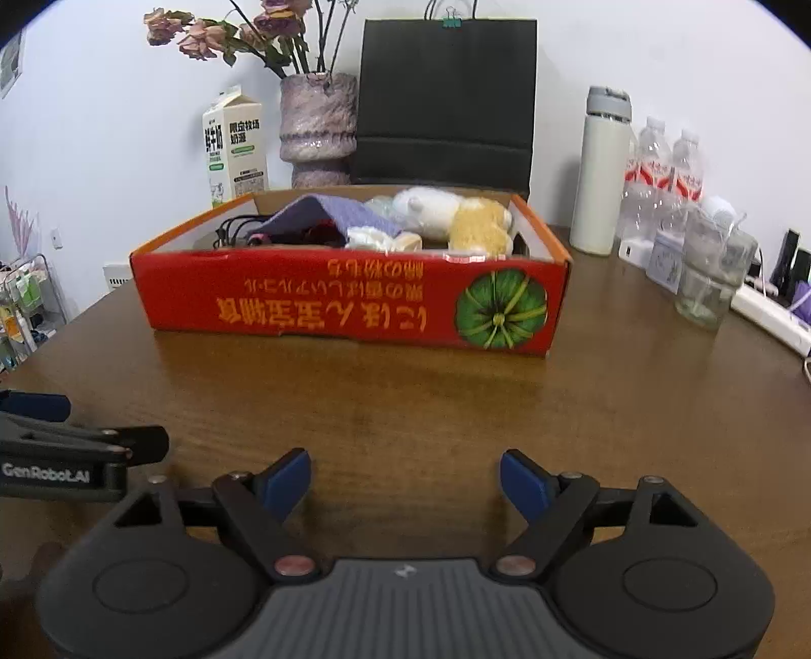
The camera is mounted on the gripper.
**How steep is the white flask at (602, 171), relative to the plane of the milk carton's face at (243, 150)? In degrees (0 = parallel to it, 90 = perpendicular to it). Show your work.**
Ends: upper (610, 88); lower (588, 254)
Axis, lower to upper (right, down, forward): x=0.02, y=-0.87, z=-0.49
Other normal: x=0.80, y=0.31, z=-0.51
Result: 0 degrees.

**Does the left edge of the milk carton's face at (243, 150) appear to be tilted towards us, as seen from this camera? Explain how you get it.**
Normal (right, down, forward): x=0.80, y=0.31, z=-0.51
Result: Yes.

